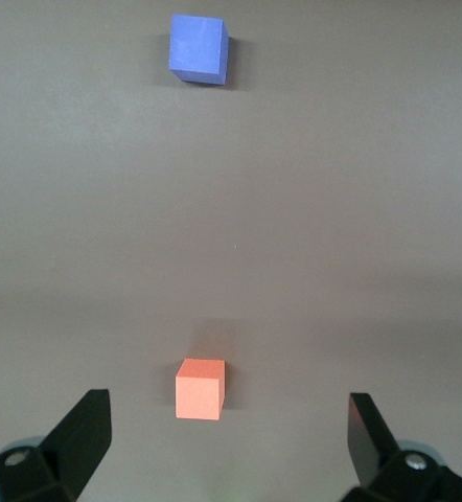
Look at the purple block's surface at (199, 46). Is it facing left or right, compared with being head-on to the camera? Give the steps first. Normal (right, down, forward): [-0.07, 0.18, -0.98]
Result: Left.
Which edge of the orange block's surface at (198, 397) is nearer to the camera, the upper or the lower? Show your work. Normal (right, down, forward): [-0.10, 0.19, -0.98]
Result: The upper edge.
